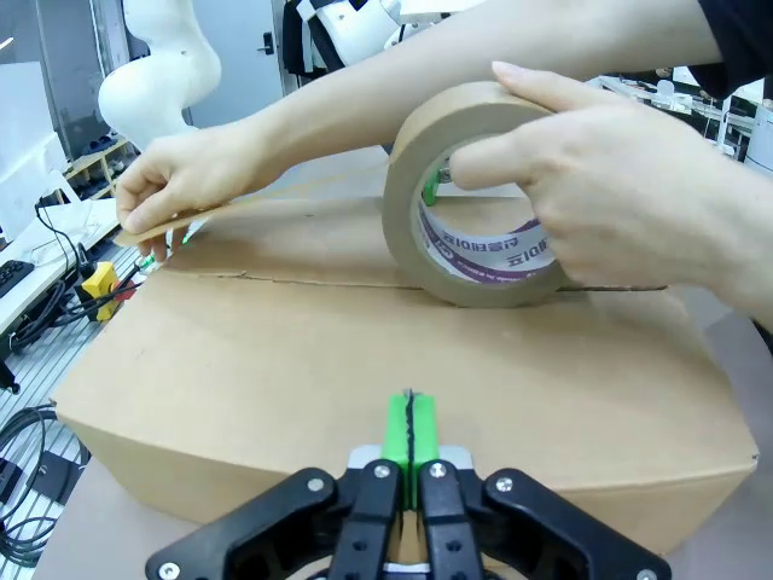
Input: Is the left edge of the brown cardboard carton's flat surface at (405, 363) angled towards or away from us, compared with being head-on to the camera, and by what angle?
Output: away by 3°
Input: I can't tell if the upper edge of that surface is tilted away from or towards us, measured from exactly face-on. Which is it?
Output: away
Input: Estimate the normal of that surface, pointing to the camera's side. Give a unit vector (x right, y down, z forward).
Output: (-0.07, -0.80, -0.59)
